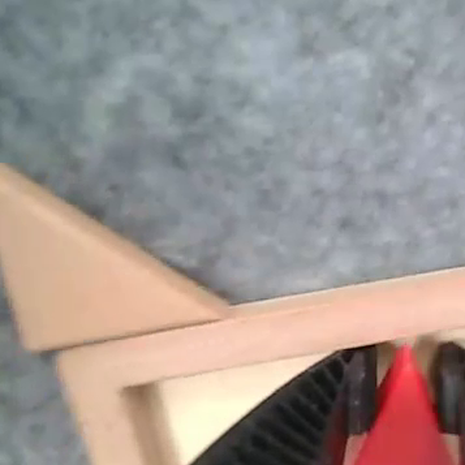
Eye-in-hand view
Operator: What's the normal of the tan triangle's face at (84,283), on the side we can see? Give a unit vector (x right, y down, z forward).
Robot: [-0.18, 0.19, -0.96]
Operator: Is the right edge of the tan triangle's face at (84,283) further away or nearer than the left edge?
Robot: Nearer.
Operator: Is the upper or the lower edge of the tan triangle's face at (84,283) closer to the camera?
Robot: The upper edge.
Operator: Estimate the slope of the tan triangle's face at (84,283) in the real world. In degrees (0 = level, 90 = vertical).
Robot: 1 deg.
